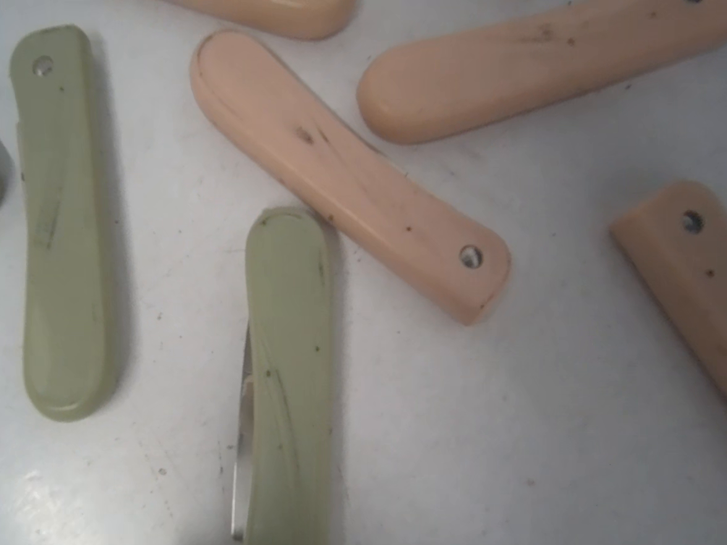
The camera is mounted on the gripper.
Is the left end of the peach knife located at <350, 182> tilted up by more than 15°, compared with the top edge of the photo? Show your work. Ends: left <192, 57>; right <498, 299>
Result: yes
